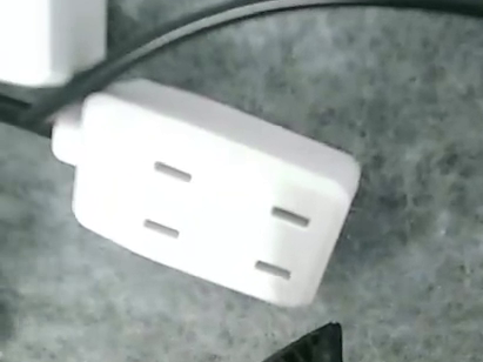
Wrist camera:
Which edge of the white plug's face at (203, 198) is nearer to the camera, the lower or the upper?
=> the upper edge
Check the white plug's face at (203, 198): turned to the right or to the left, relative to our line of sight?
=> to the left
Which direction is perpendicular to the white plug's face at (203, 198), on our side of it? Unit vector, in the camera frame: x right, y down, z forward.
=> (-0.38, 0.30, -0.88)
